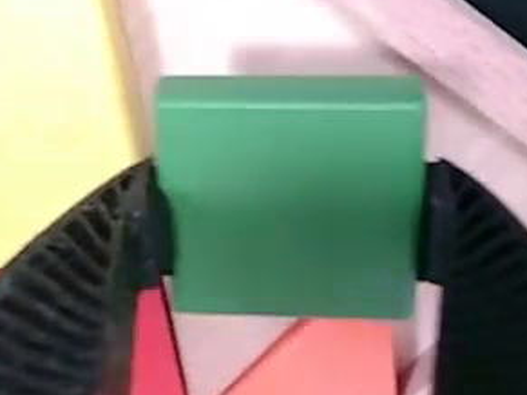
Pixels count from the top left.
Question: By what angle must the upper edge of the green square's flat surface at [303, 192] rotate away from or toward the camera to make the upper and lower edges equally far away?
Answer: Turn it 28 degrees away from the camera

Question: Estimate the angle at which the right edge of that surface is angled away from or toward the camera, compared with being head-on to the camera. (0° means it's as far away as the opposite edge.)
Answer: 5 degrees toward the camera

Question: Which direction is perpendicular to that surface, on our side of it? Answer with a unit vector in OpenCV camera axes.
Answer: x=-0.12, y=0.47, z=-0.87

